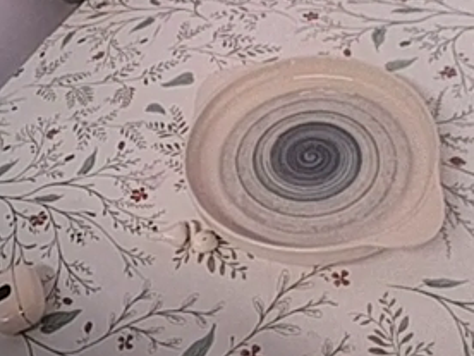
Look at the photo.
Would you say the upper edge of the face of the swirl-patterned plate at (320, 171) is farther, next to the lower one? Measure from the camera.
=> Yes.
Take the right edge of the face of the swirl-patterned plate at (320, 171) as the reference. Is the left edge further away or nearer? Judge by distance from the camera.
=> Further away.
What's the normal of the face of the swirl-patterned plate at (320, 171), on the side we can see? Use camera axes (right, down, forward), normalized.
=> (-0.24, -0.65, -0.72)
